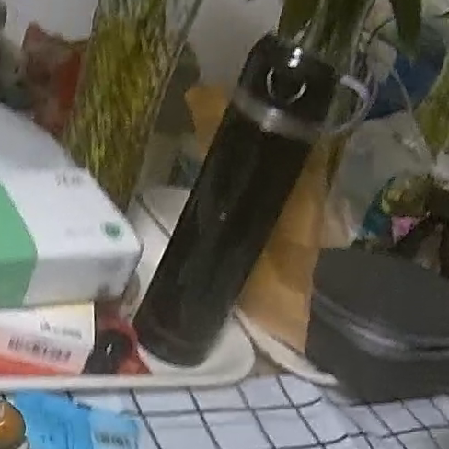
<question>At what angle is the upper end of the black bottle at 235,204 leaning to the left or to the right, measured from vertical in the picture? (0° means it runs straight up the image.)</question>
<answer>26° to the right</answer>
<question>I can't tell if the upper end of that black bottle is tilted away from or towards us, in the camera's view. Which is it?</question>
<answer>towards us</answer>
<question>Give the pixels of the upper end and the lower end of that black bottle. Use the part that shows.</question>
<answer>306,49 and 157,356</answer>
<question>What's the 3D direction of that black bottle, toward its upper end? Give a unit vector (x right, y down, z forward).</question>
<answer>[0.43, -0.84, -0.34]</answer>
